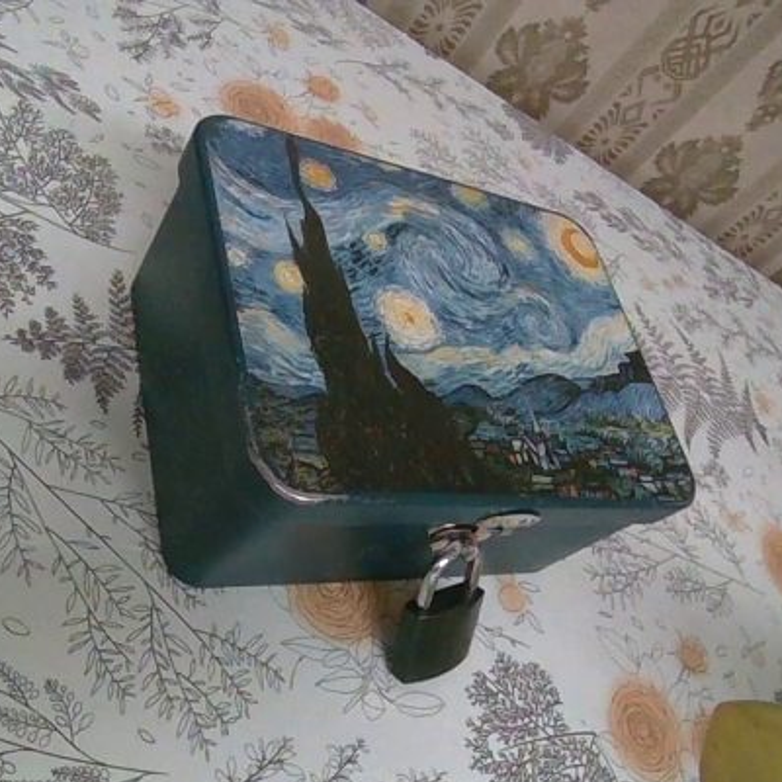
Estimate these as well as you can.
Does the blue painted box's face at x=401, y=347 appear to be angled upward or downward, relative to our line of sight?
Up.
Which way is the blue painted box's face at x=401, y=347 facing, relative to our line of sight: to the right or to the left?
Right.
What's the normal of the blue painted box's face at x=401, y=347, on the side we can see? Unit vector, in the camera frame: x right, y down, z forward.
(0.54, -0.50, -0.67)
